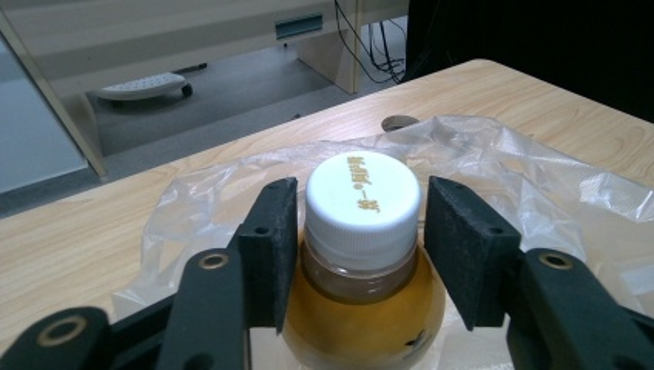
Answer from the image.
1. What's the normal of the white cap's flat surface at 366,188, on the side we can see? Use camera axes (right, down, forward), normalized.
[0.03, -0.69, -0.72]
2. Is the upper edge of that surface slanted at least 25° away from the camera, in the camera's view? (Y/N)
Y
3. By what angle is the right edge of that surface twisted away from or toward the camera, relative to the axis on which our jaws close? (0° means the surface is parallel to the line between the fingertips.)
away from the camera by 2°
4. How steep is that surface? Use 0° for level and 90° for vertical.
5°
